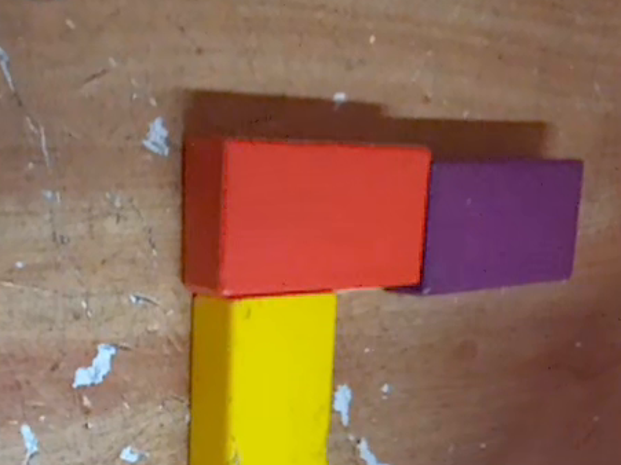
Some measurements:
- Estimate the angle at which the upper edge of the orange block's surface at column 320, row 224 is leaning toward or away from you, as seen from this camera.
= toward by 2°
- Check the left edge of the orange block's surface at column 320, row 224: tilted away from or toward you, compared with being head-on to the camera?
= toward
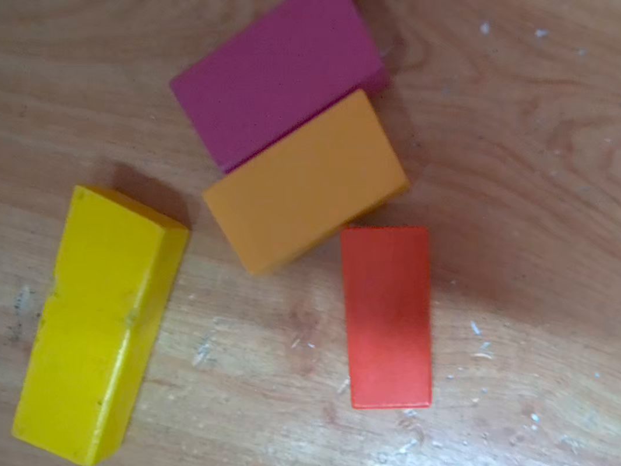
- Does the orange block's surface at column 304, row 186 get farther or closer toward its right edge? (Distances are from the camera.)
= closer
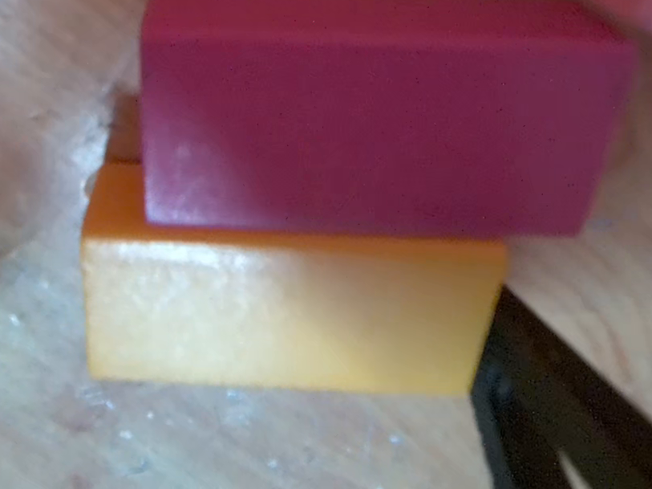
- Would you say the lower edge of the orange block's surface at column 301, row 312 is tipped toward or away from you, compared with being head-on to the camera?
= away
